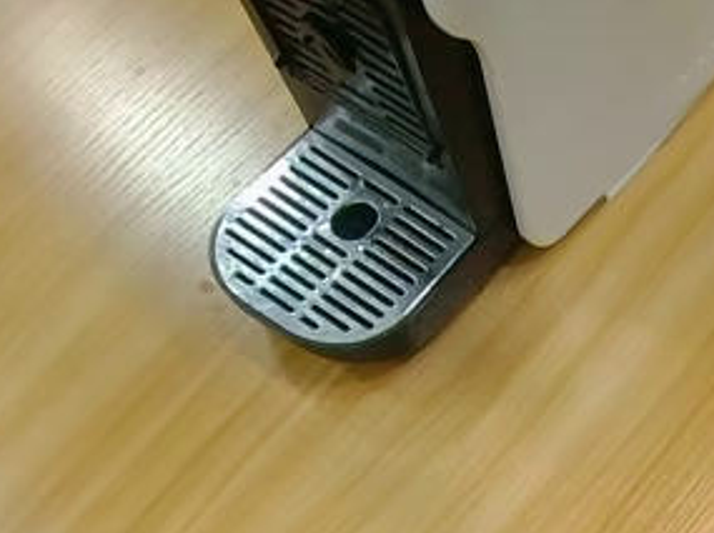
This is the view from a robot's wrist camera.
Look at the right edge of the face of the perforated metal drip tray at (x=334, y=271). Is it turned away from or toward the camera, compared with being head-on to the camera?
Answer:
toward
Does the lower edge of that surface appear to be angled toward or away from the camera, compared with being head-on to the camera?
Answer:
toward
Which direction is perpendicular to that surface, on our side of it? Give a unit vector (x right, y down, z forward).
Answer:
(-0.28, -0.58, -0.76)
